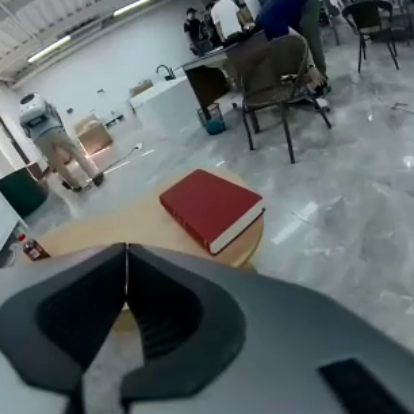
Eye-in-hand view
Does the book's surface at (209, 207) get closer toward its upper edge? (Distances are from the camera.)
no
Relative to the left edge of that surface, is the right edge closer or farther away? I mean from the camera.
closer
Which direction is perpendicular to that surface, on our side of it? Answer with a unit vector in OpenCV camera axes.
[-0.31, -0.70, -0.65]
